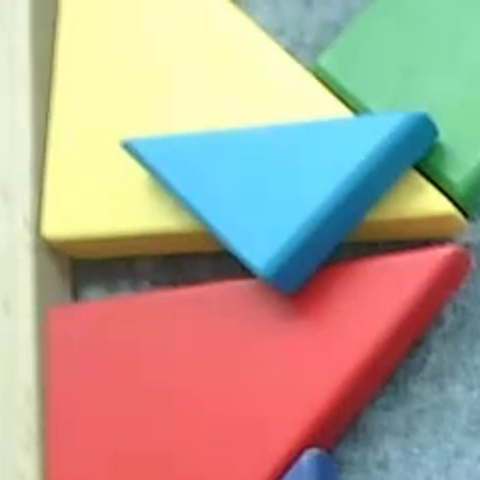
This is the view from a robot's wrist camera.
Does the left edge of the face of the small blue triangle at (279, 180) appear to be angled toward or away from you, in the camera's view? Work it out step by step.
Normal (right, down, forward): x=-0.48, y=-0.41, z=-0.78
Result: away
